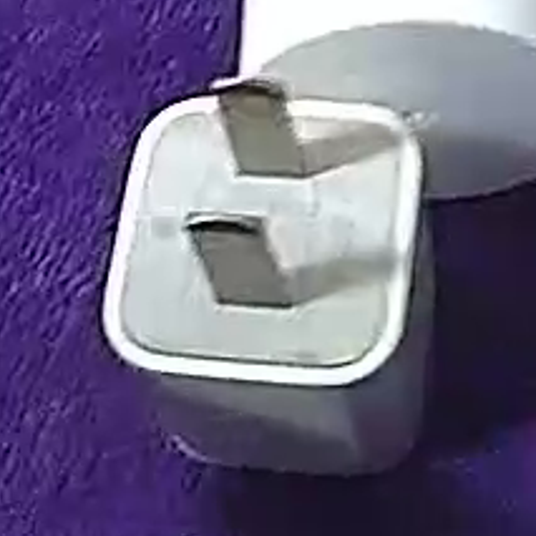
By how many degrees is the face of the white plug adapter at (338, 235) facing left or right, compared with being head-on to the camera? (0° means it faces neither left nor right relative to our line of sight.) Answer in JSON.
{"direction": "left", "degrees": 7}
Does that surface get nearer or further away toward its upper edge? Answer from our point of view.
further away
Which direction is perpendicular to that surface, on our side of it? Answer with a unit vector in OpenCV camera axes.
[-0.15, -0.39, -0.91]
